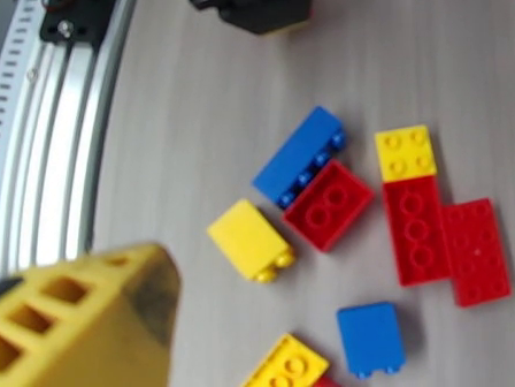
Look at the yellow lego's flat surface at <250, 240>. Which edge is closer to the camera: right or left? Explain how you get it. Normal (right, down, forward): x=-0.20, y=-0.19, z=-0.96
Result: Right
